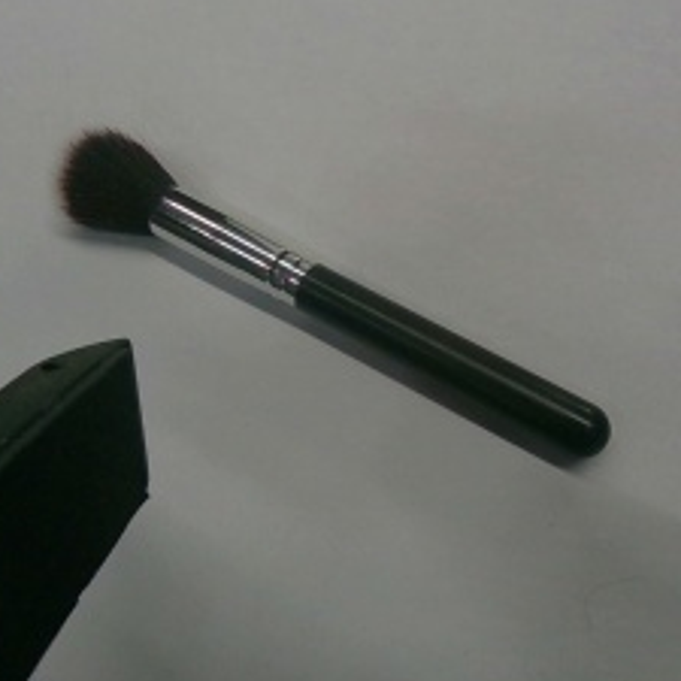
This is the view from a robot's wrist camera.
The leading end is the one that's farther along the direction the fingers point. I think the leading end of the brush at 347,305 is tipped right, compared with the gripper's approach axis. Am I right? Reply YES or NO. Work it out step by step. Ends: left 65,160; right 607,439
Axis, right to left (right, down, forward): (-0.82, -0.44, 0.36)
Fingers: (0.08, -0.32, 0.94)
Result: NO
